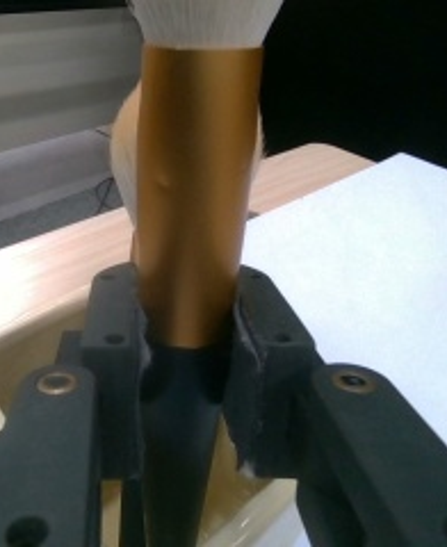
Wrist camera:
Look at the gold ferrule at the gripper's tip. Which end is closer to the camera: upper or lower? the upper end
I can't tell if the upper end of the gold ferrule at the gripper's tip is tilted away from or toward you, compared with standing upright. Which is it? away from me
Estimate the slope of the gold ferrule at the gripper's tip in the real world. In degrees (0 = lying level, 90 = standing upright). 77 deg
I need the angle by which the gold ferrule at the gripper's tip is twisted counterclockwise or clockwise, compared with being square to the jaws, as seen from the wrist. clockwise by 2 deg
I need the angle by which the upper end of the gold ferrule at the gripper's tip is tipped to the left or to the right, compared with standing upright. 0 deg
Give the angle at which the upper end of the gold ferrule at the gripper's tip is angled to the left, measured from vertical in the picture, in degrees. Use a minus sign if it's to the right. -5
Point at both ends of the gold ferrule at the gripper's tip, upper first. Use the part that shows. (206, 47) and (180, 347)
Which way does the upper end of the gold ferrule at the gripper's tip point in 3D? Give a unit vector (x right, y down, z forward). (0.11, -0.93, -0.34)
